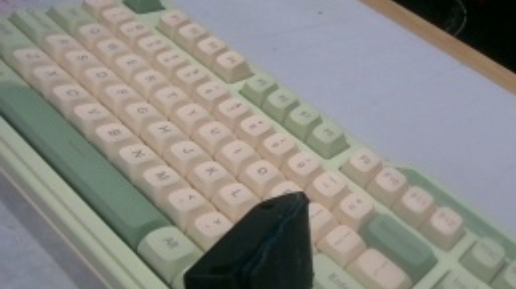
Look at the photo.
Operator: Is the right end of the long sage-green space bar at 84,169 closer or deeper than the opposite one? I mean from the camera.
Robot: Closer
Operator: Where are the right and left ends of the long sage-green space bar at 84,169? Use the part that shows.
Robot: 152,236 and 0,87
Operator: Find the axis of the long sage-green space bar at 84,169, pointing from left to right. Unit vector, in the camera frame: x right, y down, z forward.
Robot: x=0.62, y=0.52, z=-0.59
